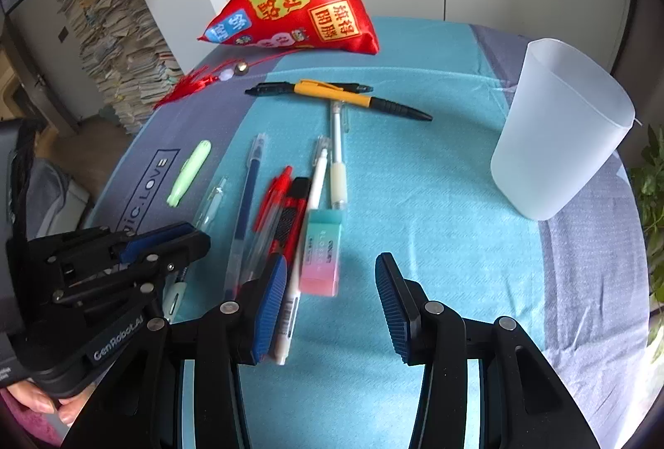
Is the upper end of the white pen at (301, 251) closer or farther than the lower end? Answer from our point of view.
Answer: Farther.
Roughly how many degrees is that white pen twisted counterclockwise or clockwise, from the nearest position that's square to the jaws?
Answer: 13 degrees clockwise.
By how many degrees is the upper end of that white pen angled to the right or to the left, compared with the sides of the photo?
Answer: 12 degrees to the right.
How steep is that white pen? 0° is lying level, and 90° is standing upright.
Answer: 0 degrees.
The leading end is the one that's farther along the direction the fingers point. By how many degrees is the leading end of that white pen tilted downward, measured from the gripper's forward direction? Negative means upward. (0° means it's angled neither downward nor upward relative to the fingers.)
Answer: -45
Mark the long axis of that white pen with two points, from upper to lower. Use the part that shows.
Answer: (327, 137) and (277, 364)
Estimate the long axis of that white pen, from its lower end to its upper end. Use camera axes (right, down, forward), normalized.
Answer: (0.16, -0.91, 0.39)
